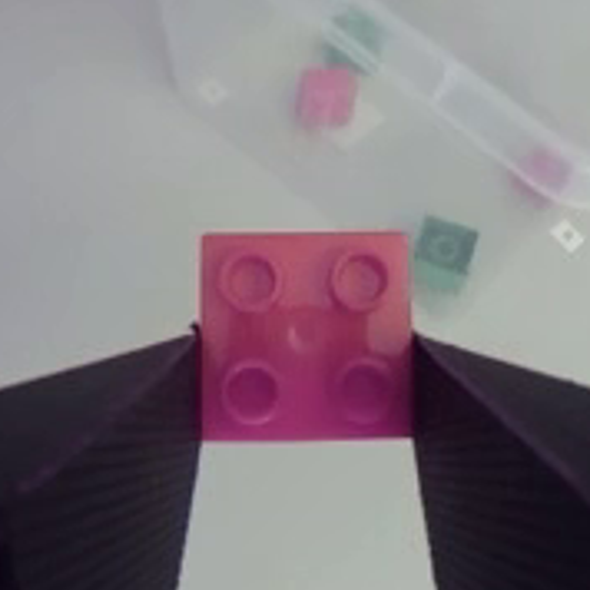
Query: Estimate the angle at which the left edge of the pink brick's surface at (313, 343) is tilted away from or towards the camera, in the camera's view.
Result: 2 deg towards
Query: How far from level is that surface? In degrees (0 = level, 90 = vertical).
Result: 27 deg
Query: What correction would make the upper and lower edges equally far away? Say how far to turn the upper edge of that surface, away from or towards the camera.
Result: turn it 4 deg away from the camera
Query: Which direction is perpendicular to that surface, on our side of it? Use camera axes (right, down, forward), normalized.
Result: [0.01, 0.00, -1.00]
